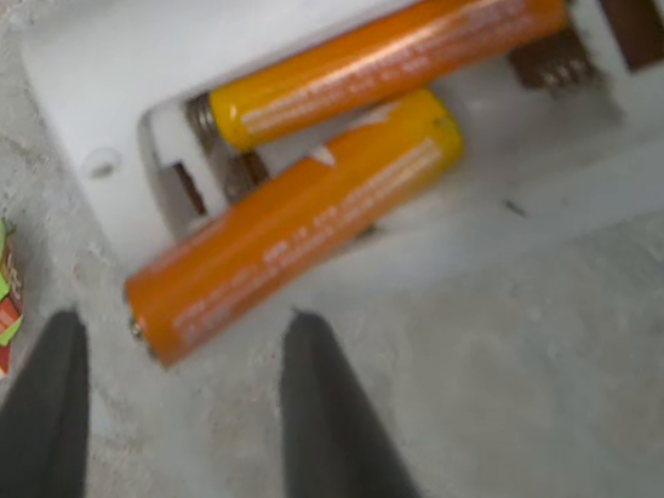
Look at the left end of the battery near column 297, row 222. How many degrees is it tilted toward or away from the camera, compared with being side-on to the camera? 1 degree away.
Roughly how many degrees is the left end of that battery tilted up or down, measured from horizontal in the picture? 35 degrees down.
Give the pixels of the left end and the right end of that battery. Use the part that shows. column 138, row 334 and column 449, row 114
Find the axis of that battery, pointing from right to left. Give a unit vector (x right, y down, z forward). x=-0.84, y=0.54, z=-0.01
